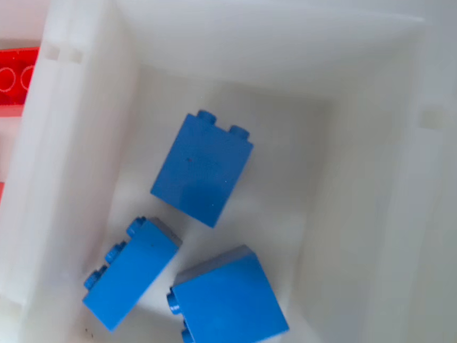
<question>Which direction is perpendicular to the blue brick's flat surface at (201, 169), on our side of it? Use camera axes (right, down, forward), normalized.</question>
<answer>[0.09, -0.10, -0.99]</answer>
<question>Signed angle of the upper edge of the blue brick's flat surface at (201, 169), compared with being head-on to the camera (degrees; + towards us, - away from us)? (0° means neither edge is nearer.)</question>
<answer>-6</answer>
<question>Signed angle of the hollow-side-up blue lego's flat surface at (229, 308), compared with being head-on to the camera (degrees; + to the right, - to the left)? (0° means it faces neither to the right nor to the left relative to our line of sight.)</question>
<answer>5</answer>
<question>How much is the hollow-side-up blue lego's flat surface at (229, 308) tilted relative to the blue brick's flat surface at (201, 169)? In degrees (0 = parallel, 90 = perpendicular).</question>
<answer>0 degrees</answer>
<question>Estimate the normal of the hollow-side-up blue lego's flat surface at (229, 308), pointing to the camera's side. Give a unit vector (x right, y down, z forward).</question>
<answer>[0.09, -0.10, -0.99]</answer>
